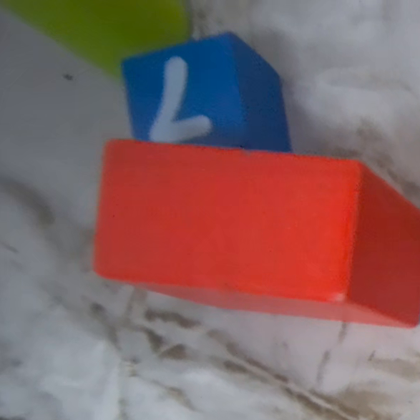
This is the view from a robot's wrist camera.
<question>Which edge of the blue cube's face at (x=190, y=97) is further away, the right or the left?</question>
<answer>the left edge</answer>
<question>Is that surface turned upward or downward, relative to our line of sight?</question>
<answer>up</answer>
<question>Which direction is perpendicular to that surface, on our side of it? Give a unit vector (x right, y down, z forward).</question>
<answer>x=-0.70, y=-0.28, z=-0.66</answer>
